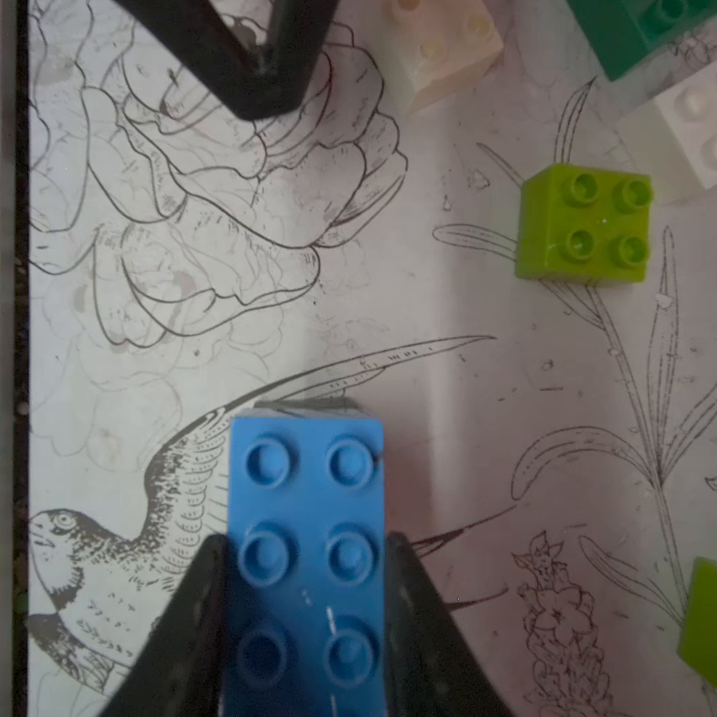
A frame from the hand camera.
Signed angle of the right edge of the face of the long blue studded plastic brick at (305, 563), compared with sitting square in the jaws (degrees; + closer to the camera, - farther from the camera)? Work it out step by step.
Normal (right, down, forward): (0.15, -0.12, -0.98)
Line between the fingertips: (0.99, 0.00, 0.11)
Result: -2

